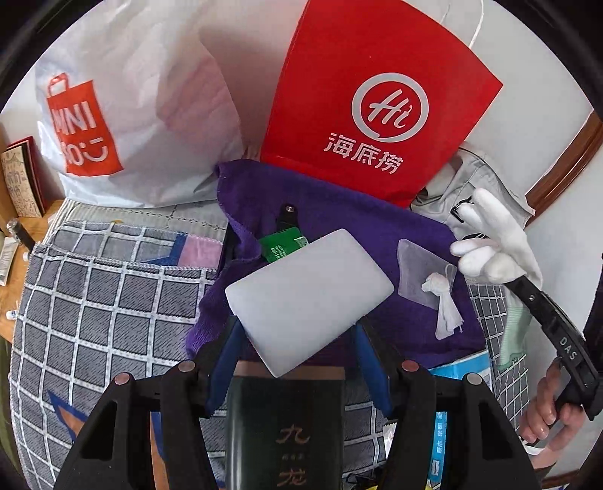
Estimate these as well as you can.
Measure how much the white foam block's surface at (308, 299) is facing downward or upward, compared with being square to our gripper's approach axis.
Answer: up by 40 deg
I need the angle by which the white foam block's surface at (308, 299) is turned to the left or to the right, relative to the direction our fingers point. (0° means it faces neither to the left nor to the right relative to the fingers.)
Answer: right by 8 deg
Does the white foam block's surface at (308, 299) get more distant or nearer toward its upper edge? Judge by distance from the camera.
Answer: more distant
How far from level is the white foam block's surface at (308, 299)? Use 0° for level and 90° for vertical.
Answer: 10 deg
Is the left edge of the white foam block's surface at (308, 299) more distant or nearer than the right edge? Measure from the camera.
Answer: nearer
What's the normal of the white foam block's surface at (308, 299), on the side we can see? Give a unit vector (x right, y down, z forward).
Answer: x=0.14, y=-0.48, z=-0.86
